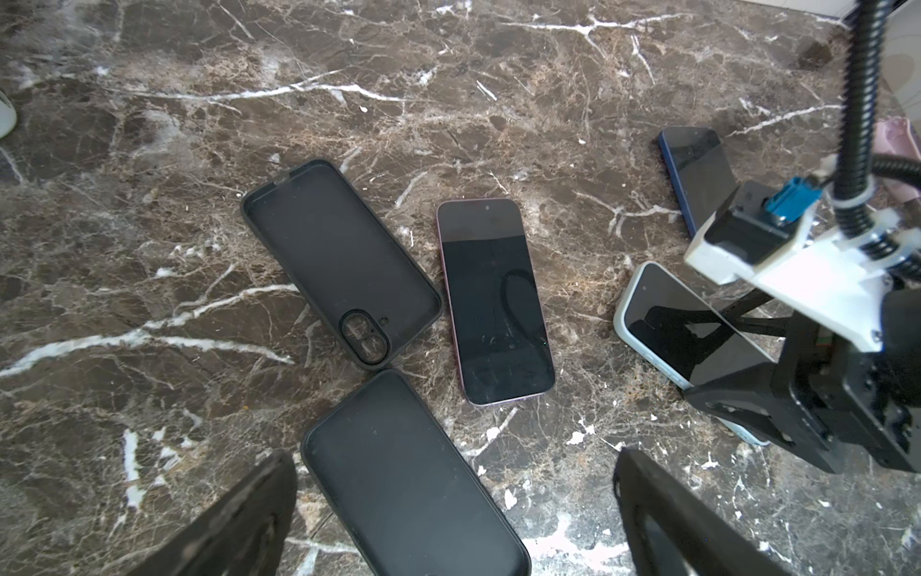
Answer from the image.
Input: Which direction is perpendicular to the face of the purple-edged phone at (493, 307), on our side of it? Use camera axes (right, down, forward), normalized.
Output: [0.17, -0.27, -0.95]
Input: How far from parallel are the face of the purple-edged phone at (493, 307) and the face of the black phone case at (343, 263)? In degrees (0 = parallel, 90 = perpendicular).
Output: 2 deg
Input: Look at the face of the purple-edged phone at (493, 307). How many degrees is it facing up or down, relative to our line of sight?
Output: 13 deg up
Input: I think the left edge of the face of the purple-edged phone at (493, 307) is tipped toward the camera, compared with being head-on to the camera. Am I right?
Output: yes
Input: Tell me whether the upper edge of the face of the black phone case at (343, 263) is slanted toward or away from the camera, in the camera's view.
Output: away
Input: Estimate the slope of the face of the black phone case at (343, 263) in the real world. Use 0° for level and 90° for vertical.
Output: 1 deg
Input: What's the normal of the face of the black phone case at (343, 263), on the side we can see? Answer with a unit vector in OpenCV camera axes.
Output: [0.20, -0.28, -0.94]
